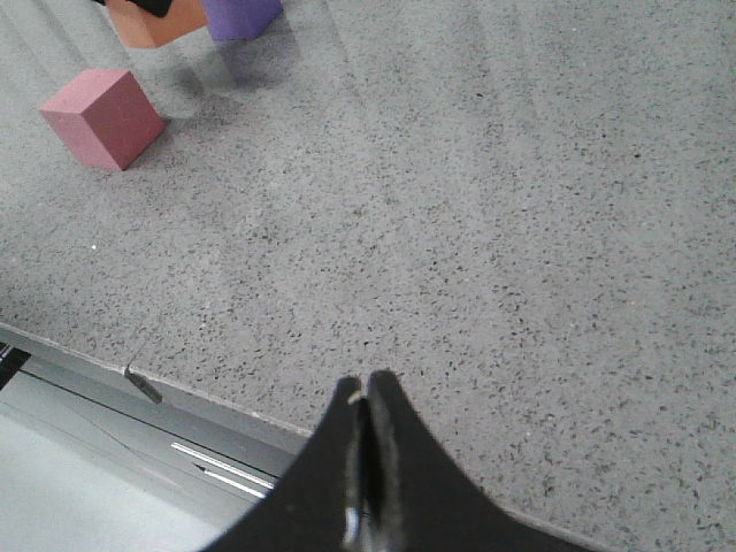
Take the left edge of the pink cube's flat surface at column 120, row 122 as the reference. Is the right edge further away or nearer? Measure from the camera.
Further away
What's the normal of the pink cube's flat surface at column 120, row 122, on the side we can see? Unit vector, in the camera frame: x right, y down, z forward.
[0.84, 0.24, -0.49]
